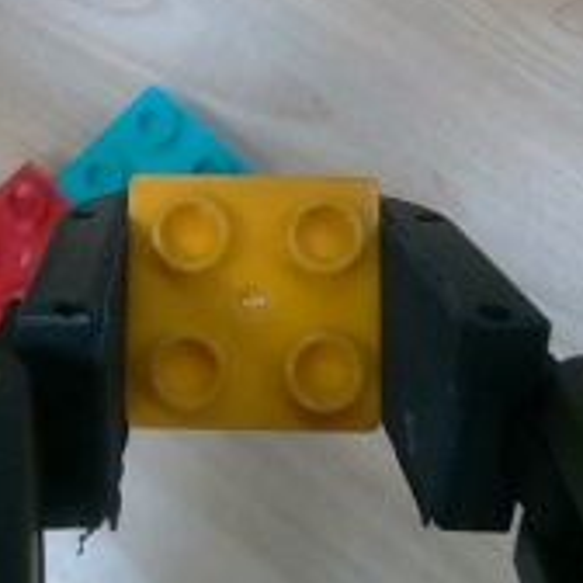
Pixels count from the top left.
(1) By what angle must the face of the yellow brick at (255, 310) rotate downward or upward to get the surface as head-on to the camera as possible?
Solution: turn it upward by 3°
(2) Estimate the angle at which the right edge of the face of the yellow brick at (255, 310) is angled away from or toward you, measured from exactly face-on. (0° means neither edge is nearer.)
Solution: away from me by 4°
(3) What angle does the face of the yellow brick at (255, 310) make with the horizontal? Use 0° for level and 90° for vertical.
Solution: 6°
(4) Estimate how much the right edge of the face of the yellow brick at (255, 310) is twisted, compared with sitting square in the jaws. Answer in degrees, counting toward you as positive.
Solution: 3
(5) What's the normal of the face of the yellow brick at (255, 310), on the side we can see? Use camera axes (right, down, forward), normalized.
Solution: [0.12, 0.03, -0.99]
